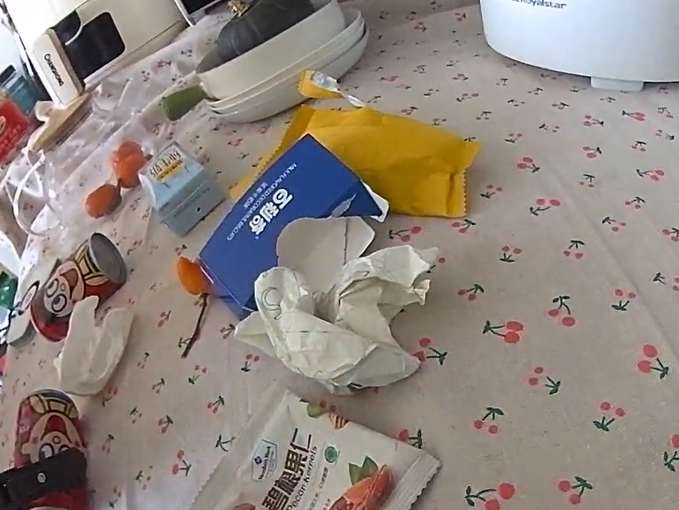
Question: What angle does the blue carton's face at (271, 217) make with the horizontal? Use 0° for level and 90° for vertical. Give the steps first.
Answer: Normal (right, down, forward): x=-0.30, y=-0.20, z=-0.93
Up: x=-0.36, y=-0.67, z=-0.65
Result: 32°

